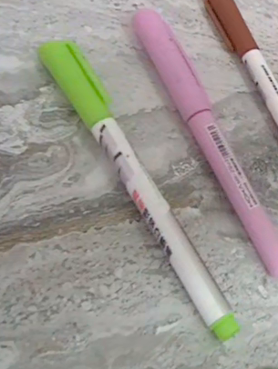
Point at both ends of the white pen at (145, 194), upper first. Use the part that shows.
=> (51, 40) and (231, 337)
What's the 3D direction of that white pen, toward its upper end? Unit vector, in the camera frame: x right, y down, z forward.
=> [-0.48, -0.81, 0.34]
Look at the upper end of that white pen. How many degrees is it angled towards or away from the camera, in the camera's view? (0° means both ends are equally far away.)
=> Away from the camera by 20 degrees
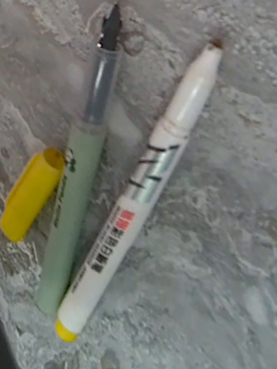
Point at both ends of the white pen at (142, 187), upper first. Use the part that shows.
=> (220, 43) and (61, 339)
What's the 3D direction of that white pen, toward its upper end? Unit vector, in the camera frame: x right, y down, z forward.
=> [0.41, -0.70, -0.59]
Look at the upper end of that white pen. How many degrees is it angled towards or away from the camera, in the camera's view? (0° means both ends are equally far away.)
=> Towards the camera by 38 degrees
